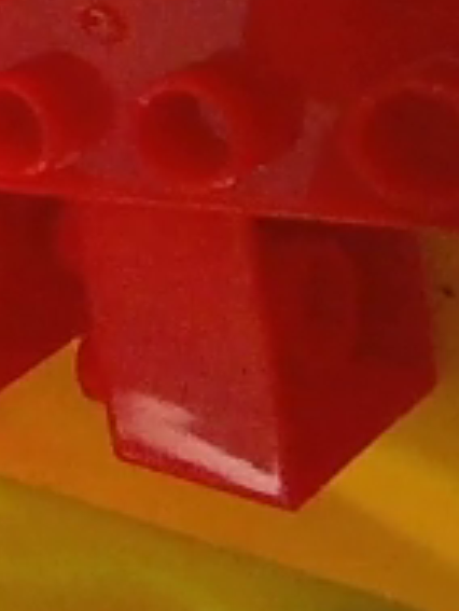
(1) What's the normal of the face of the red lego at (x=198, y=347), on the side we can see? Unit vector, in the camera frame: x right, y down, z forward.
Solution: [-0.50, 0.34, -0.79]
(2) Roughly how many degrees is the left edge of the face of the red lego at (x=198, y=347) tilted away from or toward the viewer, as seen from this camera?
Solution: Away by 34 degrees.
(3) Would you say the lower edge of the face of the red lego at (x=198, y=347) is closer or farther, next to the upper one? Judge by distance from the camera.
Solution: Farther.
